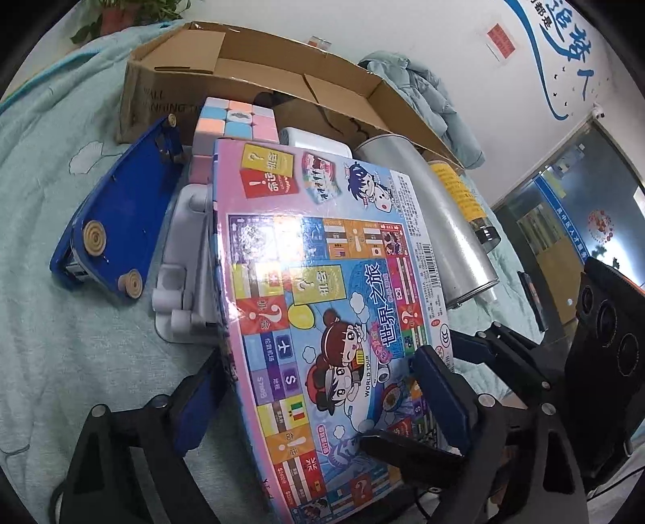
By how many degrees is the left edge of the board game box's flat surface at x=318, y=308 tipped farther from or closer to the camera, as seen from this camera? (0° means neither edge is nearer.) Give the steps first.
Normal (right, down, forward): [0.46, -0.29, -0.84]
Result: 27° closer.
